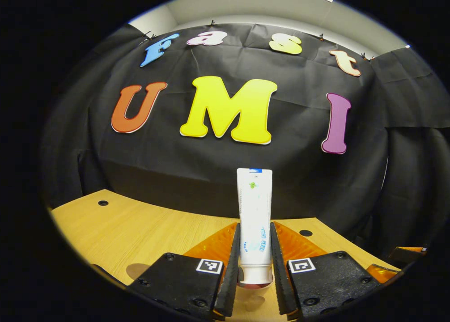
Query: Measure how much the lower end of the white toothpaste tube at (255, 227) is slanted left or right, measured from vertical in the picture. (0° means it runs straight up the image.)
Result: 0 deg
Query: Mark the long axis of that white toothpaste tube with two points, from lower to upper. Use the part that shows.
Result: (256, 284) and (255, 168)
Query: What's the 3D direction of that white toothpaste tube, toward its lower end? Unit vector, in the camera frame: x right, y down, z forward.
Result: [-0.09, 0.90, -0.43]
